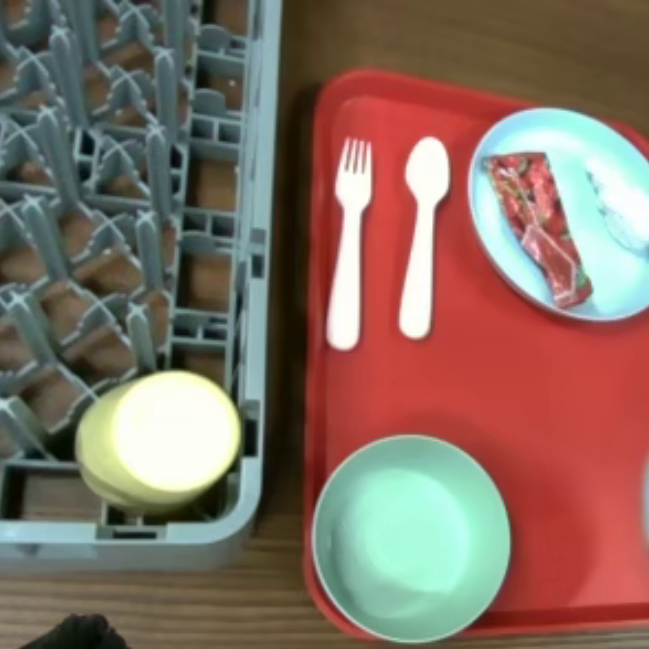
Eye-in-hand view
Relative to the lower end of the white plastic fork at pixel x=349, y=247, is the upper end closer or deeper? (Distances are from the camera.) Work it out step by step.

Ends: upper x=357, y=139; lower x=342, y=350
Axis, lower to upper (right, down, forward): x=0.08, y=-0.92, z=0.37
Result: Deeper.

